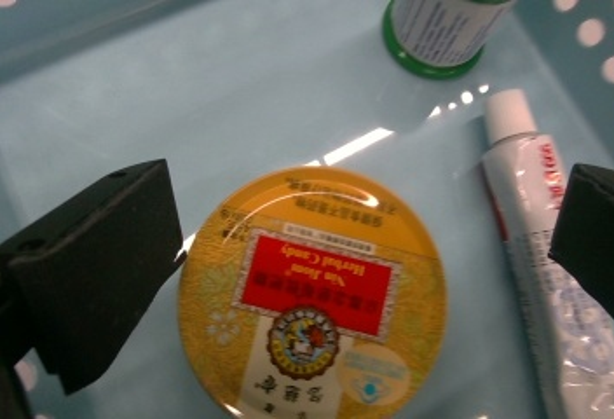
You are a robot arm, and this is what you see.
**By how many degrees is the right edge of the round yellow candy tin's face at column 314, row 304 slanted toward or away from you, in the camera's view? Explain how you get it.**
Normal (right, down, forward): [0.00, -0.17, -0.99]
Result: 1° away

